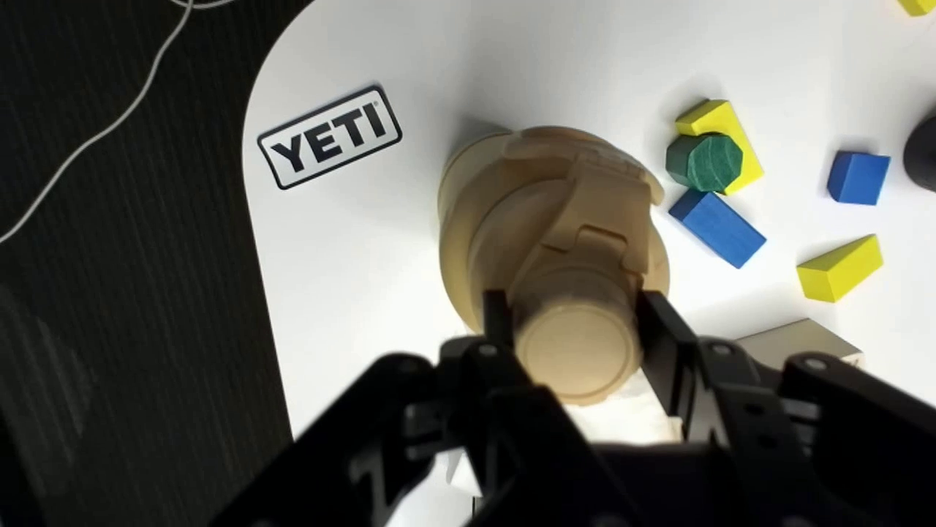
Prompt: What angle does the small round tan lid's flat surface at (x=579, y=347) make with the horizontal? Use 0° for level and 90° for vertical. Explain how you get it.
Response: Normal (right, down, forward): [-0.02, 0.28, -0.96]
Up: [0.00, 0.30, -0.95]
Result: 2°

